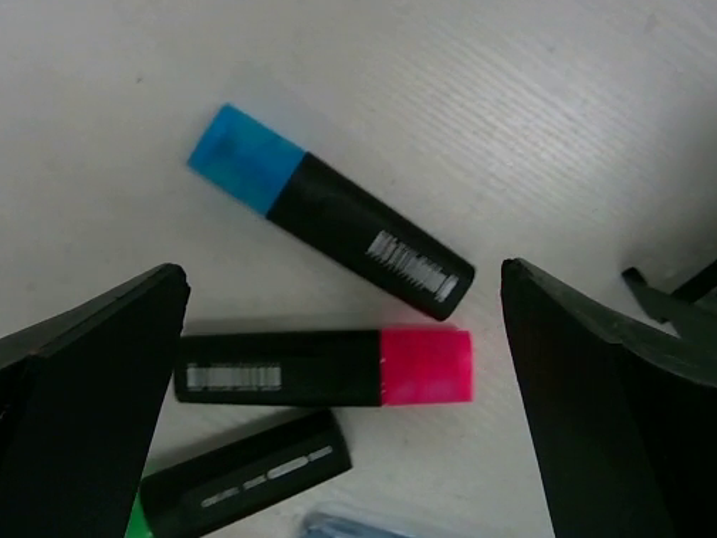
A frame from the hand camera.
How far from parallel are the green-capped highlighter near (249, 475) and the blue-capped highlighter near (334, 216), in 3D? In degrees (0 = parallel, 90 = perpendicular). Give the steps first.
Ends: right (345, 439); left (142, 514)
Axis, left to right (right, down, forward): x=0.94, y=-0.34, z=0.02
Other ends: right (462, 298); left (204, 132)
Other axis, left to right: x=0.84, y=0.53, z=0.10
Result: 52 degrees

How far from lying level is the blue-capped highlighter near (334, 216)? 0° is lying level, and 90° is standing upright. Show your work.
Ends: right (462, 298); left (204, 132)
Axis, left to right (right, down, forward): x=0.84, y=0.53, z=0.10
Up: x=0.03, y=0.19, z=-0.98
Result: 2 degrees

